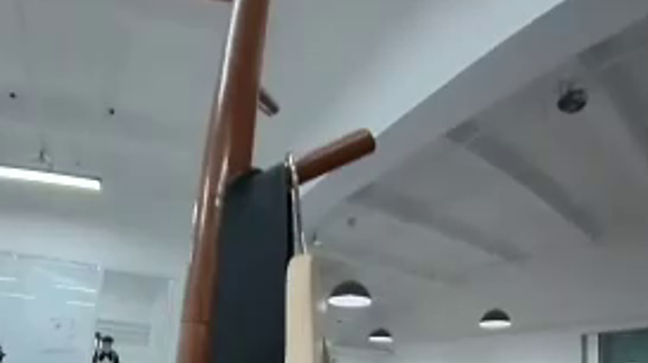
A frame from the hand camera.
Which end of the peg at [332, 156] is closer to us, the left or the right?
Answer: the left end
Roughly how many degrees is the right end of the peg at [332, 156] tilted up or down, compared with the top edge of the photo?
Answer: up by 25°
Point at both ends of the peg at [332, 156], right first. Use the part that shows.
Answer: [374, 137] and [292, 175]
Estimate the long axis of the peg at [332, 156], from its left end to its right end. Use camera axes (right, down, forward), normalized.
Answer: x=0.88, y=-0.41, z=0.22
